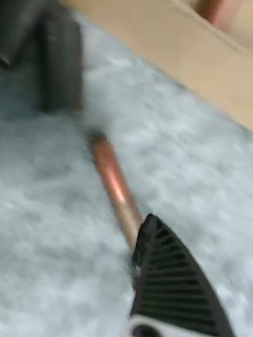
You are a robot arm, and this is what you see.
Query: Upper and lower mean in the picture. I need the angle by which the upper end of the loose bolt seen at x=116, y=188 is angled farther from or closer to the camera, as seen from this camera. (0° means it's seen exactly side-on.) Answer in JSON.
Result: {"direction": "closer", "degrees": 16}
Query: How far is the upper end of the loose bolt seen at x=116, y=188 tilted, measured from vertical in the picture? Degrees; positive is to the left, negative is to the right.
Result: 22
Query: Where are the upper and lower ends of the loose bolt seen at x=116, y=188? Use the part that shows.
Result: x=94, y=132 and x=140, y=248
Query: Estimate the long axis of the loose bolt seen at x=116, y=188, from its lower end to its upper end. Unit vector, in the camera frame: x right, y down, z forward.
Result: x=-0.34, y=-0.91, z=-0.23
